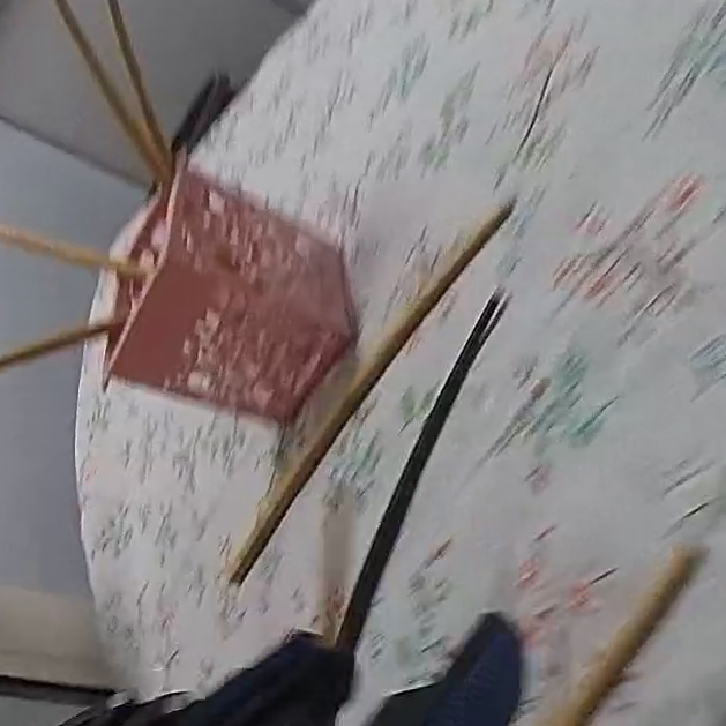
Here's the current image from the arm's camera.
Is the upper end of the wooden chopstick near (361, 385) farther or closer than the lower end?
closer

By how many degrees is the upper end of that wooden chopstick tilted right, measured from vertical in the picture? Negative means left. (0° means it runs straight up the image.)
36

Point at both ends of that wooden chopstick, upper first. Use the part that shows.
(513, 201) and (231, 583)

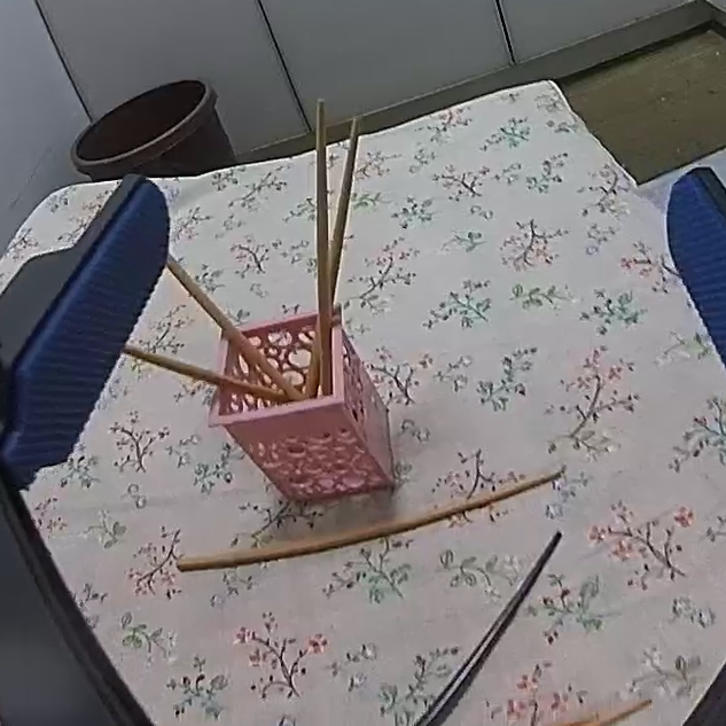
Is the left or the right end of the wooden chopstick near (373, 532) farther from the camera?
left

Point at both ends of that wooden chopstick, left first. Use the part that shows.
(177, 566) and (563, 472)

